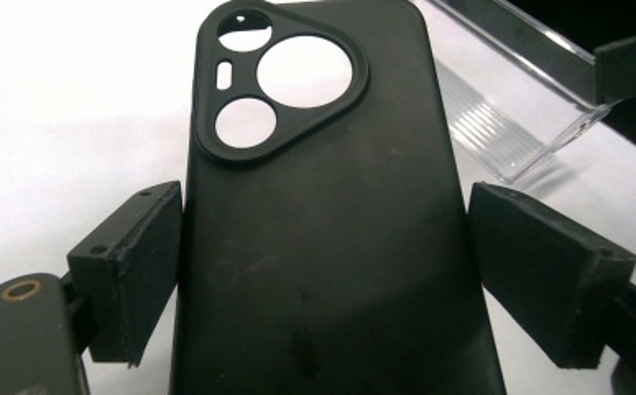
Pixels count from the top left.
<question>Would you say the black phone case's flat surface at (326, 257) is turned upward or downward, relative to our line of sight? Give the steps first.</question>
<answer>Normal (right, down, forward): [0.05, -0.32, -0.95]
Result: upward</answer>
